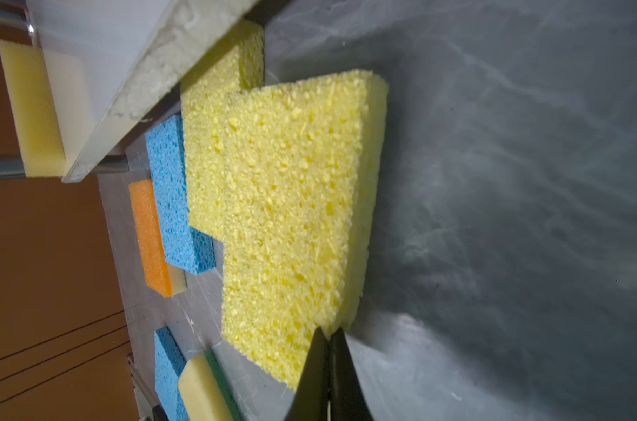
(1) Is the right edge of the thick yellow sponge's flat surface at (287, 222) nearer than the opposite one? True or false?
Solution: true
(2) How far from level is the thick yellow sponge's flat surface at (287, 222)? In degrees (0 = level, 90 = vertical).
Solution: 5°
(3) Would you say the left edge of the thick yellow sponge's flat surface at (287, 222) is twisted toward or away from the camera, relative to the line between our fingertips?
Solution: away
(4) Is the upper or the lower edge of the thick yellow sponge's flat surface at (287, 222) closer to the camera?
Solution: upper
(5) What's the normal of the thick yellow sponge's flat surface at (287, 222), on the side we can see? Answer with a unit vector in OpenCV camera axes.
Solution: [-0.59, 0.13, -0.79]
